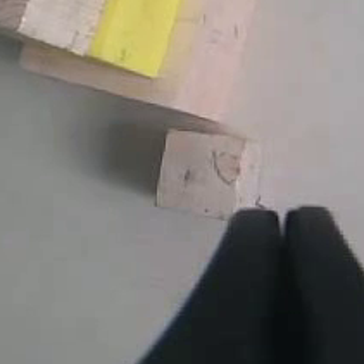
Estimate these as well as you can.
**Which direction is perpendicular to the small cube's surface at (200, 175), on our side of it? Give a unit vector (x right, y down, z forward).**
x=-0.41, y=0.00, z=-0.91

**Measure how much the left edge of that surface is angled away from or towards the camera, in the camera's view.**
23 degrees away from the camera

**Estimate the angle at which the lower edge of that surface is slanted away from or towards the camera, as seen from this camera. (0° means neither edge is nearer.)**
0 degrees

